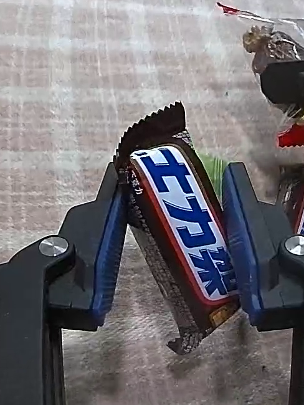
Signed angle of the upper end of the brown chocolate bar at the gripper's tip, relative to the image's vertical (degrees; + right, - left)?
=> -18
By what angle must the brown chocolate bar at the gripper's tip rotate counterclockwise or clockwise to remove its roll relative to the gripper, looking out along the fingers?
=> turn it clockwise by 21 degrees
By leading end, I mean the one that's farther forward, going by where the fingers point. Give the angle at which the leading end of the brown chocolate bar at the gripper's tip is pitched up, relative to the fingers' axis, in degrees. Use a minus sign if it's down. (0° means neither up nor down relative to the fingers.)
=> 53
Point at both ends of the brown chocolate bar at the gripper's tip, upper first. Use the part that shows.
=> <143, 112> and <218, 344>
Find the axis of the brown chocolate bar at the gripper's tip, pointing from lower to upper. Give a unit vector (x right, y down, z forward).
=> x=-0.29, y=-0.96, z=0.05
